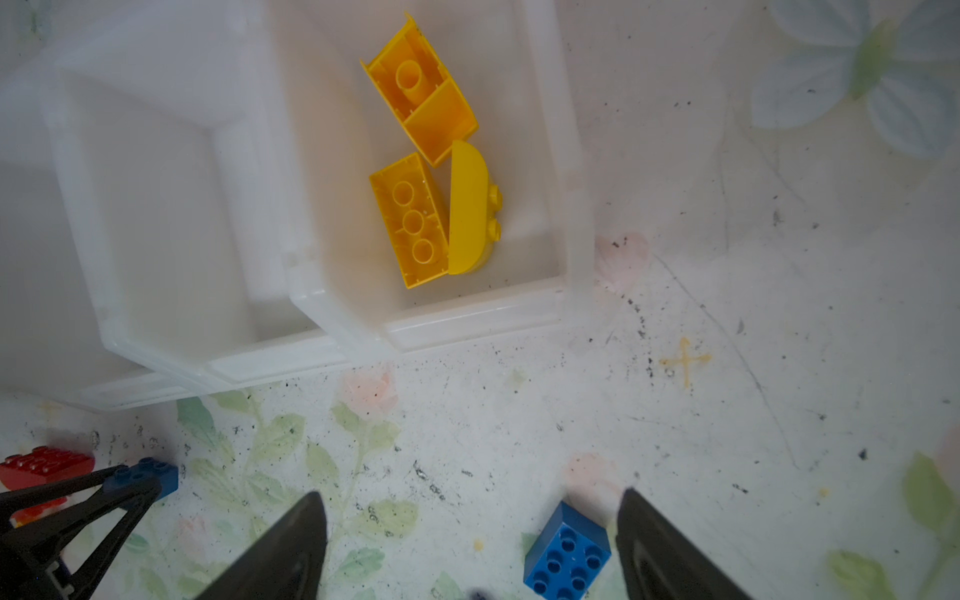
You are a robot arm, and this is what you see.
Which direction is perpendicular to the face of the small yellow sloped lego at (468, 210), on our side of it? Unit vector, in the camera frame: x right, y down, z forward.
[-0.17, 0.09, -0.98]
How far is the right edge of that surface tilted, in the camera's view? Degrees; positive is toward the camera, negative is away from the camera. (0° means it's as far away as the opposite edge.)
12
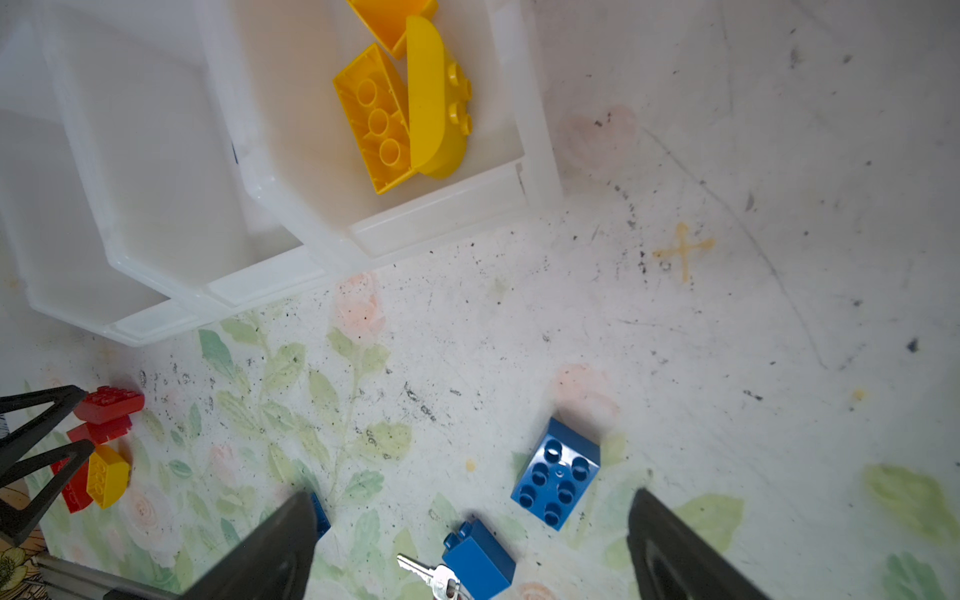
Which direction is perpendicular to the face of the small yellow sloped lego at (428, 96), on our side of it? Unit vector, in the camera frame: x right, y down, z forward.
[-0.29, 0.14, -0.95]
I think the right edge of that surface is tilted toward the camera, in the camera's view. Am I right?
yes
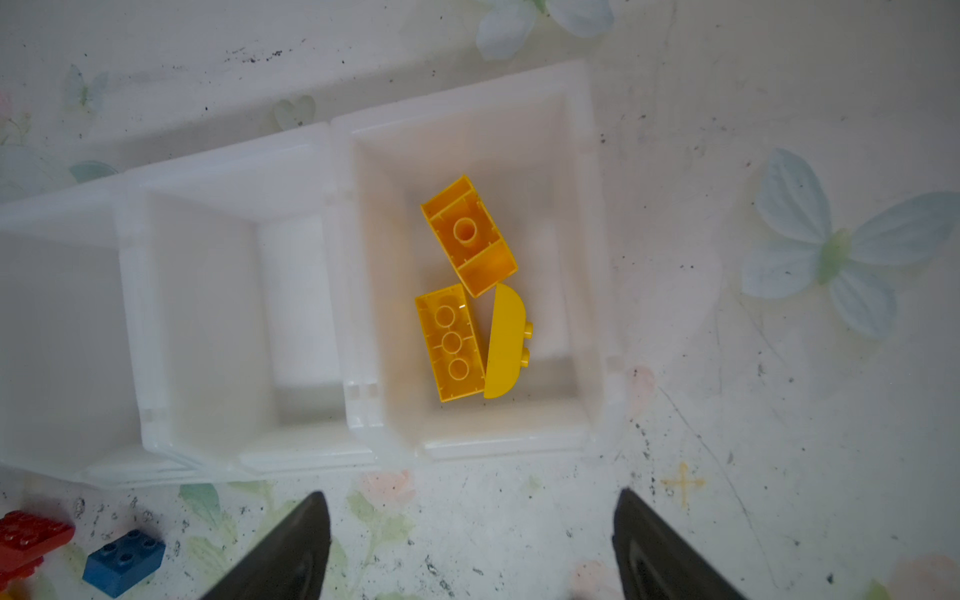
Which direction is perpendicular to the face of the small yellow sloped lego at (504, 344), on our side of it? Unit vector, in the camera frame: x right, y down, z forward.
[-0.09, 0.00, -1.00]
